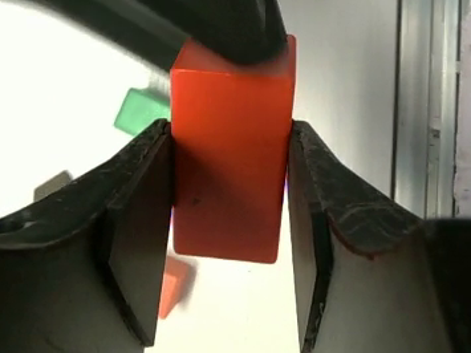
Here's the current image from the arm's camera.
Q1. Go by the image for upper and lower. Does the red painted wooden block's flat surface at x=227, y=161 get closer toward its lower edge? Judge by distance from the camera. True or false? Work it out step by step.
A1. Normal (right, down, forward): x=-0.06, y=0.62, z=-0.78
Result: false

